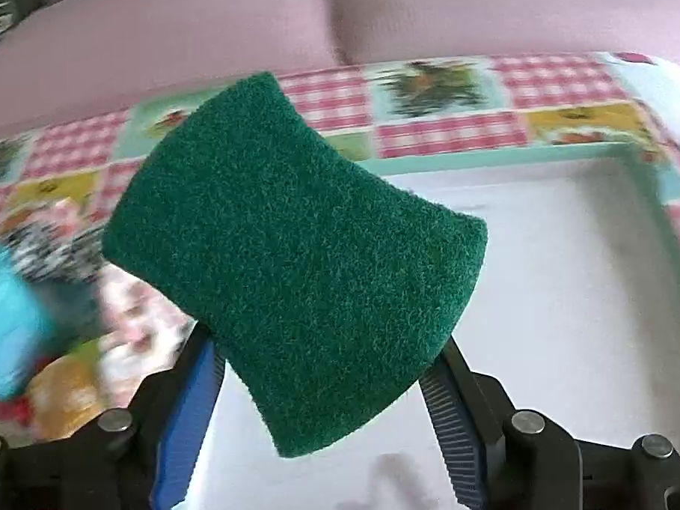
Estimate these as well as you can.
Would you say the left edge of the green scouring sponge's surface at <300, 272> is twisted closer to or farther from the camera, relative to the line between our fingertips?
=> farther
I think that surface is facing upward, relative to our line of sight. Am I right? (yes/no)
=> yes
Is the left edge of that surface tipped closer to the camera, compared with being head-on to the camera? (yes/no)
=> no
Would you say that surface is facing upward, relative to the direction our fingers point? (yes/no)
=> yes
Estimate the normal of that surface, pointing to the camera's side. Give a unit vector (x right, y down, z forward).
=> (-0.15, -0.27, -0.95)
